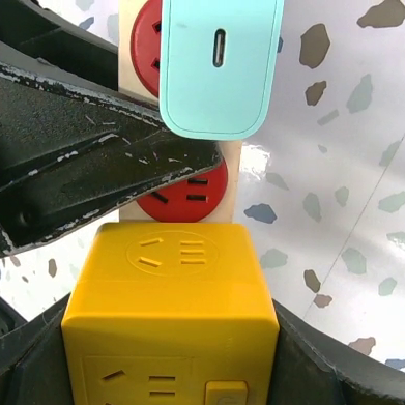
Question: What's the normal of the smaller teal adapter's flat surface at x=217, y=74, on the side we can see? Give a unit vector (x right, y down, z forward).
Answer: [0.07, 0.31, -0.95]

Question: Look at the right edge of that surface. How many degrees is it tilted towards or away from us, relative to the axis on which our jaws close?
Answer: 1 degree away.

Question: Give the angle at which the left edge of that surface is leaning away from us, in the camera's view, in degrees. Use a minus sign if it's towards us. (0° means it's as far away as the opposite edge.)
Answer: -6

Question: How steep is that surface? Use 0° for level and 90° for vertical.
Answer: 36 degrees.

